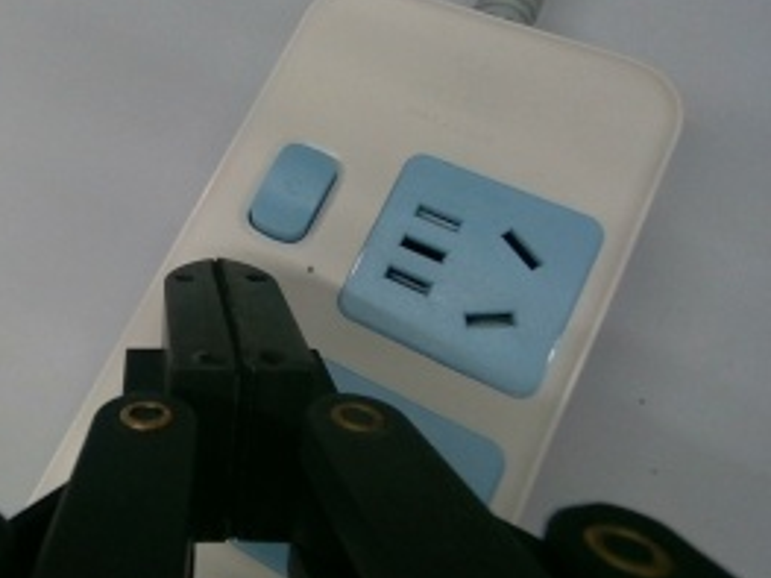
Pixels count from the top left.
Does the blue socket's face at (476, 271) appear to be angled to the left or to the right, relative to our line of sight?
to the right
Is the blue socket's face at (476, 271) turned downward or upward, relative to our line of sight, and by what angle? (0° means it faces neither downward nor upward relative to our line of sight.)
17 deg upward
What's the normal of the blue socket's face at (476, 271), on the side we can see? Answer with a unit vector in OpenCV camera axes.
x=0.16, y=-0.25, z=-0.96
